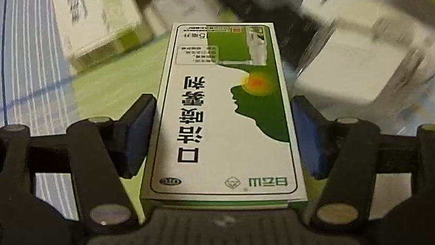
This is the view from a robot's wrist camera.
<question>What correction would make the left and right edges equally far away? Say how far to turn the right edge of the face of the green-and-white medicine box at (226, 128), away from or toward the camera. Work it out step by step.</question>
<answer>Normal (right, down, forward): [-0.02, -0.68, -0.73]
Result: 0 degrees</answer>
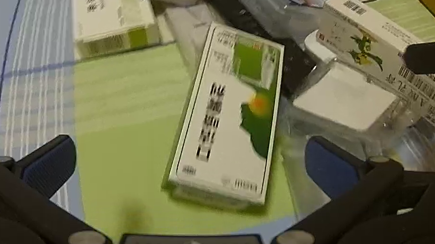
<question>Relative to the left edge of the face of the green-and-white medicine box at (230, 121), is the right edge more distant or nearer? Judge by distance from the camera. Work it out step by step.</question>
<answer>Normal (right, down, forward): [0.26, -0.39, -0.88]
Result: more distant</answer>
